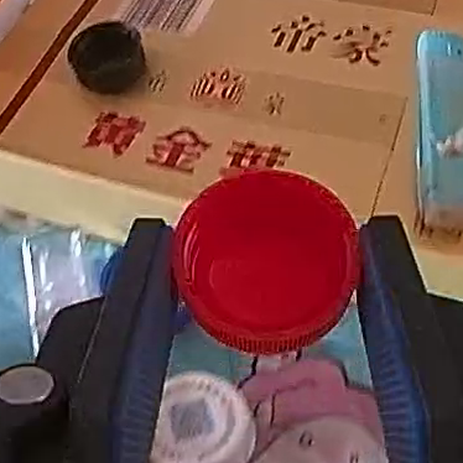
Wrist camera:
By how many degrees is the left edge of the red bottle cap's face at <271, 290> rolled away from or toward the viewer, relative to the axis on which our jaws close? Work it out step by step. Normal (right, down, forward): (-0.19, -0.39, -0.90)
Line between the fingertips: (1.00, 0.01, -0.05)
Result: 9° away
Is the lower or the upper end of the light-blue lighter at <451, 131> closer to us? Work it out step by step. Ends: lower <454, 233>; upper <445, 29>
Axis, upper to lower (right, down, forward): (-0.16, 0.82, -0.55)
Result: lower
